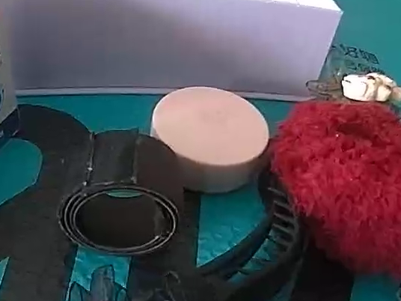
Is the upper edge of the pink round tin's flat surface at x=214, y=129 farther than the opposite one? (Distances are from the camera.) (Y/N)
Y
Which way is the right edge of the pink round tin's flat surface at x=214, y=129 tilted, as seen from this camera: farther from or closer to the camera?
farther
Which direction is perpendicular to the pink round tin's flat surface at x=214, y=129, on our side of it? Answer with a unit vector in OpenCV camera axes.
x=0.15, y=-0.68, z=-0.71
